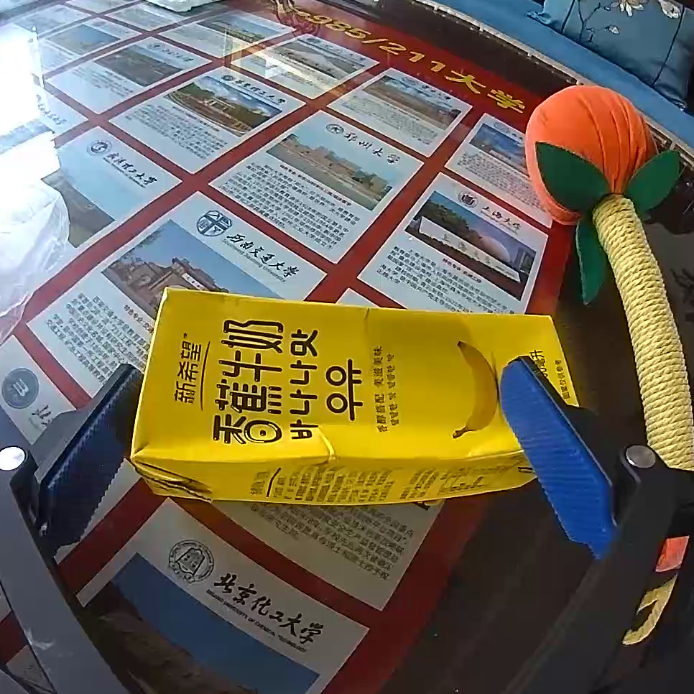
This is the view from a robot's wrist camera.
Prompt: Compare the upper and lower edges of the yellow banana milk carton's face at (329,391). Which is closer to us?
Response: Lower

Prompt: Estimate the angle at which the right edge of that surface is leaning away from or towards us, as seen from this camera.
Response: Away by 12 degrees

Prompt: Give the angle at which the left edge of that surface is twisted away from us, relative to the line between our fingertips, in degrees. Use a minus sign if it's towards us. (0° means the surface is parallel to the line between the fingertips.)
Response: -10

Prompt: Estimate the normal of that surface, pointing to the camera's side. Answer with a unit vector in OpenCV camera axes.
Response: (0.22, -0.46, -0.86)

